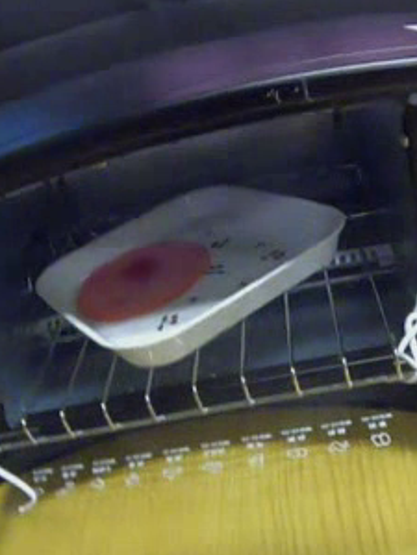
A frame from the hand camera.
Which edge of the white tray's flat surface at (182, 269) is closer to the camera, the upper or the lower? Lower.
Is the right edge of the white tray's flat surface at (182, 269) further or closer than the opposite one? Closer.
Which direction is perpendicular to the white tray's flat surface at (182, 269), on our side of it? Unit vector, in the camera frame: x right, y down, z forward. [-0.29, -0.79, -0.55]
